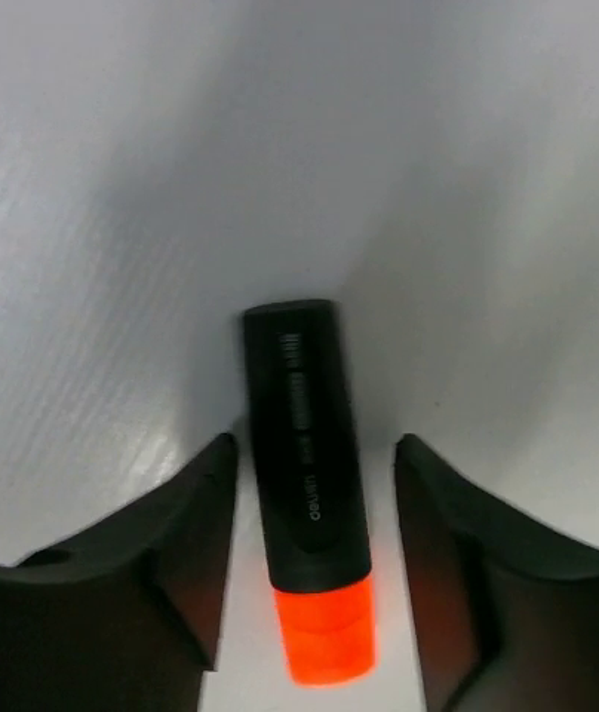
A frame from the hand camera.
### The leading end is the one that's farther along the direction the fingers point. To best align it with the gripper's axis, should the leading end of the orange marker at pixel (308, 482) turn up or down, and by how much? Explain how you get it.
Ends: upper (290, 302); lower (329, 683)
Axis, lower to upper (right, down, forward): (-0.10, -0.99, -0.08)
Fingers: (0.02, -0.75, 0.67)
Result: turn it down by 47°

